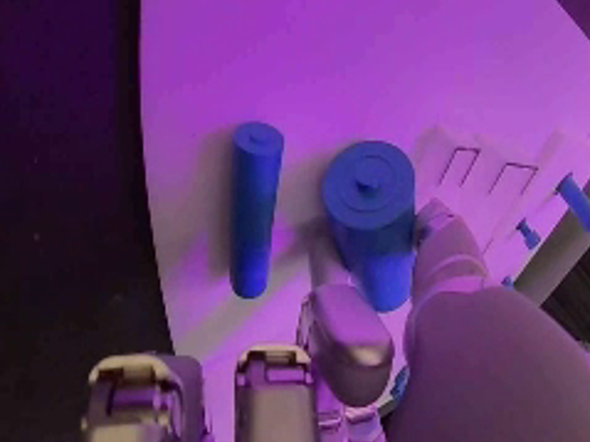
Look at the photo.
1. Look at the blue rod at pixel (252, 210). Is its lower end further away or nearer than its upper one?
Further away.
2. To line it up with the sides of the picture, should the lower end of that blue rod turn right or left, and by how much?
Turn it 3° right.
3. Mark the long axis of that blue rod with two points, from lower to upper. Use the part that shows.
(249, 297) and (259, 122)
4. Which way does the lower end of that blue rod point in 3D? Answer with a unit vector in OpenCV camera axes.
(-0.14, 0.77, 0.63)
